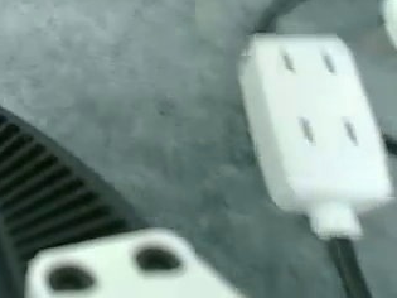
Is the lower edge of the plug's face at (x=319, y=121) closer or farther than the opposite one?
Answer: Closer.
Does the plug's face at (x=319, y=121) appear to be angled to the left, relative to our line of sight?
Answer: No.
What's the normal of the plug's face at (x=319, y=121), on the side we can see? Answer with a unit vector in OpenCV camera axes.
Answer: [0.15, -0.29, -0.95]
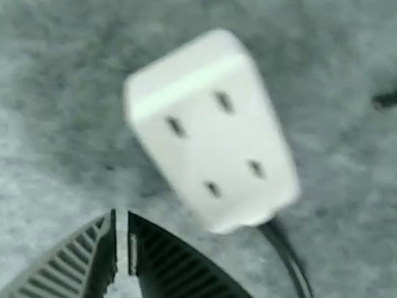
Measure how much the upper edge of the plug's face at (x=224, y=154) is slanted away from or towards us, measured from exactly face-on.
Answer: 29 degrees towards us.
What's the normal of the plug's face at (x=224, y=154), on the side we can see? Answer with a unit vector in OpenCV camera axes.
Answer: [0.18, 0.46, -0.87]
